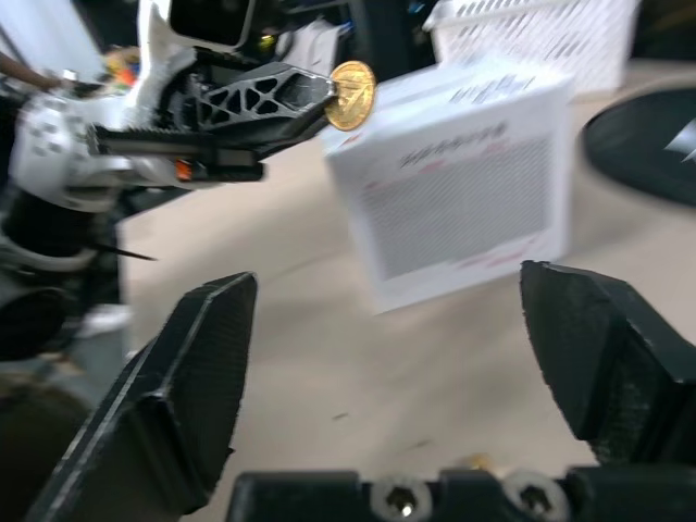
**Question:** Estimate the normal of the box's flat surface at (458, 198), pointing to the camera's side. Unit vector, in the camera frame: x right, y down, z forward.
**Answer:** [0.06, 0.47, -0.88]

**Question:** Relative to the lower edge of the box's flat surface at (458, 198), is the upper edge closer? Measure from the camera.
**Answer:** yes

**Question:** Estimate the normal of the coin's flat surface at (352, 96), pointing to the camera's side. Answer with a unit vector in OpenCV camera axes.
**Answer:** [-0.36, 0.05, -0.93]

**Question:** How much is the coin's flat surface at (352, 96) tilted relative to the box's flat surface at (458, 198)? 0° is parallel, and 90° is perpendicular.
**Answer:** 35 degrees

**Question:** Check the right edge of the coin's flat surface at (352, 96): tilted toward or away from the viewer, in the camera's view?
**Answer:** toward the viewer

